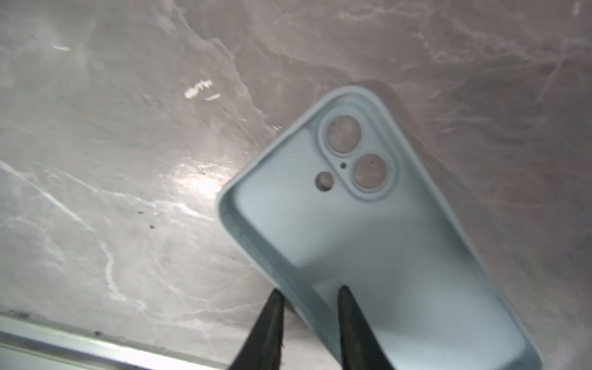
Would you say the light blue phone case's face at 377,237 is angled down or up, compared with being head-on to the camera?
down
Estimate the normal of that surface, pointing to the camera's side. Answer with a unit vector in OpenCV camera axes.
(-0.09, 0.24, -0.97)
